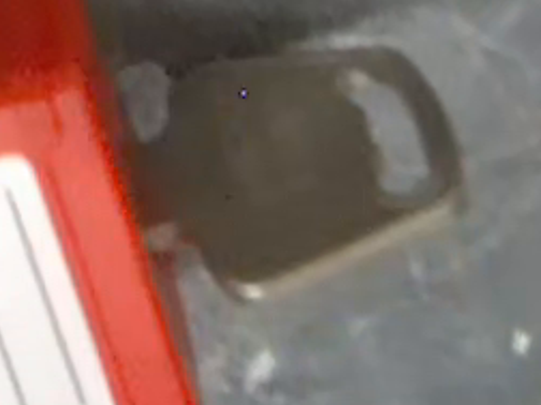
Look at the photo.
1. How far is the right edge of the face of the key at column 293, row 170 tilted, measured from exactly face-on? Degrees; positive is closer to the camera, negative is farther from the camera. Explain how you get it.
Normal (right, down, forward): [0.18, 0.57, -0.80]
Result: -13
